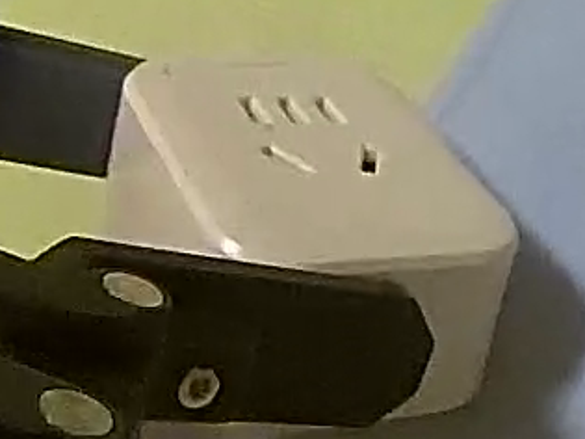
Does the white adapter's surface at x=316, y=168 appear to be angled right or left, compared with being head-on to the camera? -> Right.
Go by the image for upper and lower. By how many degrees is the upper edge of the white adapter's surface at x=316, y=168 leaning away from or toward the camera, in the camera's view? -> 60 degrees away.
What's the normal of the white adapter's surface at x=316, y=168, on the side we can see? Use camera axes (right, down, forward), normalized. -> (0.17, -0.84, -0.52)
